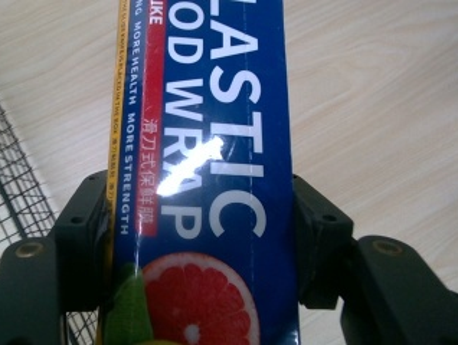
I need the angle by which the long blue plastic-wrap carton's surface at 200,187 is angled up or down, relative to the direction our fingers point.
up by 33 deg
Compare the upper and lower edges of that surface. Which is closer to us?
lower
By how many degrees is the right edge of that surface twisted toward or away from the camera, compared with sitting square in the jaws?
away by 3 deg
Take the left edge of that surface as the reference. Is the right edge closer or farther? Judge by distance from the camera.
farther
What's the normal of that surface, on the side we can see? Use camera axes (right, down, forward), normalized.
(0.25, -0.26, -0.93)
